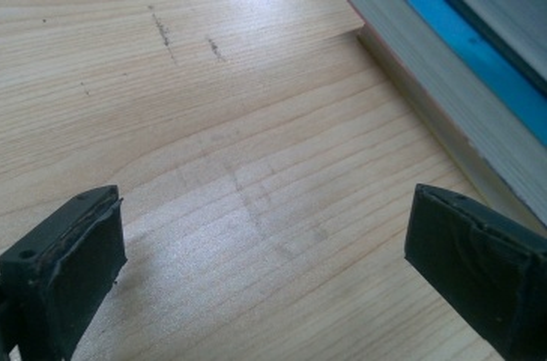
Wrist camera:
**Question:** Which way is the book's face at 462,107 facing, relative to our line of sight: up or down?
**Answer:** Down

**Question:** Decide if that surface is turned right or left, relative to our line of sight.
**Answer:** Left

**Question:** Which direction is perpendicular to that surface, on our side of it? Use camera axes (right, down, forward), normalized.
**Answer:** (-0.82, 0.34, -0.46)

